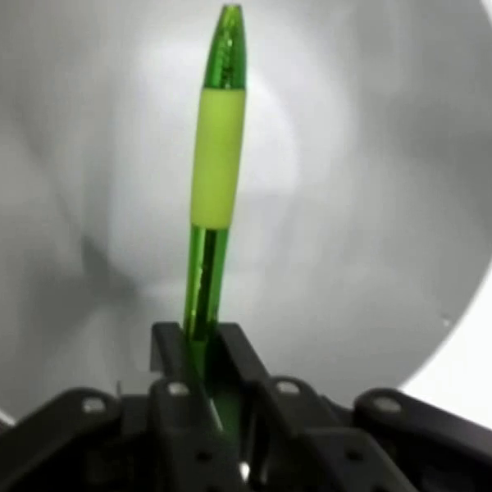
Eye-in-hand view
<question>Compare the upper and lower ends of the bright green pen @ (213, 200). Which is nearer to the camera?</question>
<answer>Upper</answer>
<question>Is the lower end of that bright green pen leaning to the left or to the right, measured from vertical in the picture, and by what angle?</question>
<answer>Left by 6°</answer>
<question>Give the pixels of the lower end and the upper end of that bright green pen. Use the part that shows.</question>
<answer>(195, 375) and (232, 5)</answer>
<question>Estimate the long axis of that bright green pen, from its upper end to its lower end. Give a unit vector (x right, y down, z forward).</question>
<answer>[-0.11, 0.90, 0.42]</answer>
